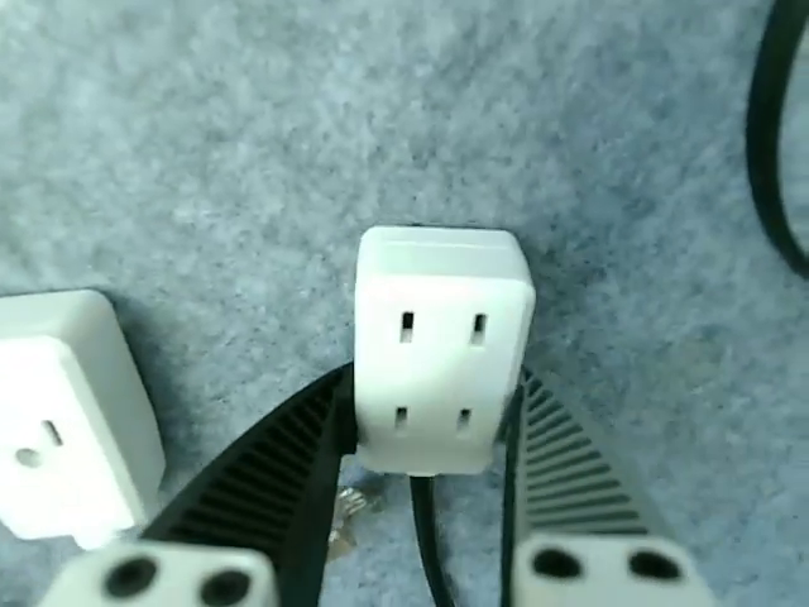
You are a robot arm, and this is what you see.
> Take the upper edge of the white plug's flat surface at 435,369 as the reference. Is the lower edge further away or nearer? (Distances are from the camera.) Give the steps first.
Normal (right, down, forward): x=-0.02, y=0.59, z=-0.80
Result: Further away
